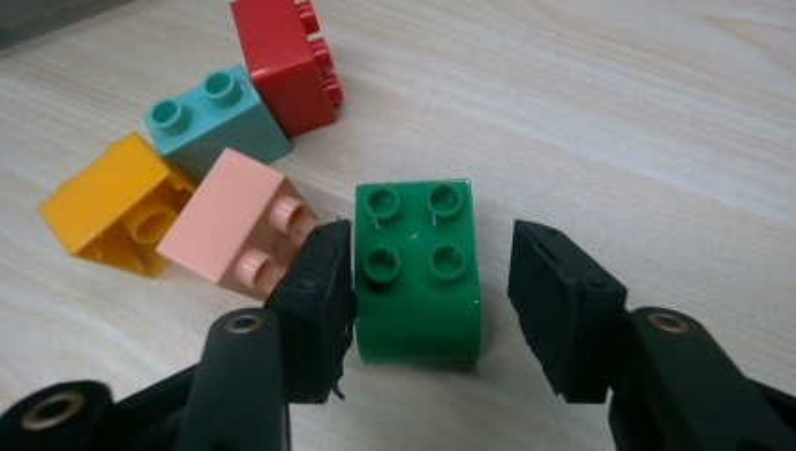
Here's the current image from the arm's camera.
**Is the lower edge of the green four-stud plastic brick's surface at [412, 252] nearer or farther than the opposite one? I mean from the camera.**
Nearer

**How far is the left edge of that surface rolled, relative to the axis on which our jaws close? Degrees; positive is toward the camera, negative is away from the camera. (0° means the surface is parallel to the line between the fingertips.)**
-4

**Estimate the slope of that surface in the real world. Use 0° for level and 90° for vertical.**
5°

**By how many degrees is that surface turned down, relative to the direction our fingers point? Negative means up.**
-32

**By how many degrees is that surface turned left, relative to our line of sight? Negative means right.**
1

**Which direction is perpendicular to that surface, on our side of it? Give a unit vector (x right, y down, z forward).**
[-0.06, -0.24, -0.97]

